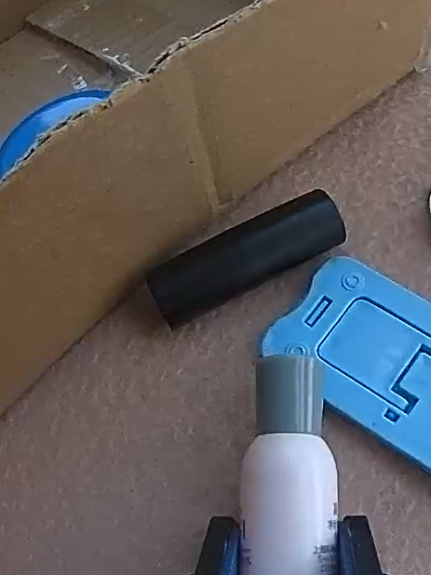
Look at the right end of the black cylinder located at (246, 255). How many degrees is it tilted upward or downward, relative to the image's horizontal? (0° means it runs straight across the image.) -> Upward by 27°
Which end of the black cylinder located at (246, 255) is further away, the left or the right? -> The right end
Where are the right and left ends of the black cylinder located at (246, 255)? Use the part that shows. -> (338, 210) and (155, 303)
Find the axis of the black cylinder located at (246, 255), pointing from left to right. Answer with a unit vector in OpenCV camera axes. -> [0.88, -0.46, 0.09]
